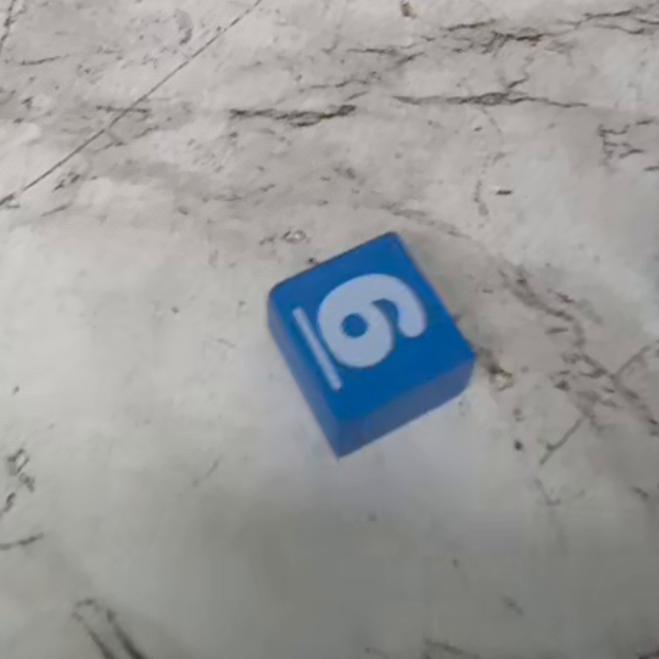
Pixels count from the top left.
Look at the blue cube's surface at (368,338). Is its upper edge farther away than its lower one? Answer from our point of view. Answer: Yes.
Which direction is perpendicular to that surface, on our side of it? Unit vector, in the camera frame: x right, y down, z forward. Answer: x=0.05, y=-0.49, z=-0.87
